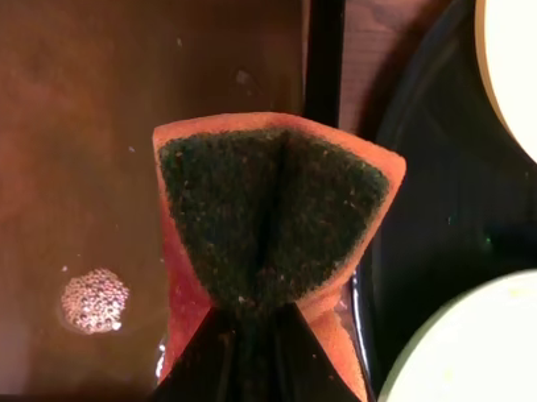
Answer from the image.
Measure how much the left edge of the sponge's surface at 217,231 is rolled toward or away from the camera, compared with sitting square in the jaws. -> 2 deg toward.
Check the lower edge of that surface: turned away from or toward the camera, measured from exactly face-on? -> Away.
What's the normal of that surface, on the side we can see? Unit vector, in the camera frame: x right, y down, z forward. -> x=0.08, y=0.17, z=-0.98
